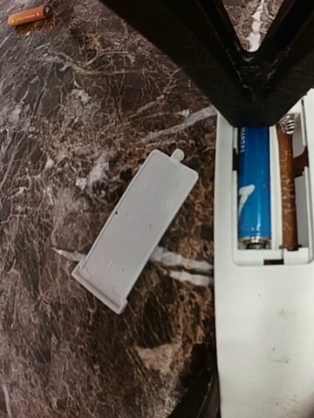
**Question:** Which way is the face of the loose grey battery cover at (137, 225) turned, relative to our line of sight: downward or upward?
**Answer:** upward

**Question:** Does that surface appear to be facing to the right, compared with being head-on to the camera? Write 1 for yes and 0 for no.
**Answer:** 0

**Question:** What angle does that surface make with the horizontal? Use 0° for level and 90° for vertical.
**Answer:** 1 degree

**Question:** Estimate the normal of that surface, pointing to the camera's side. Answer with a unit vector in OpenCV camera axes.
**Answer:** [-0.34, -0.24, -0.91]

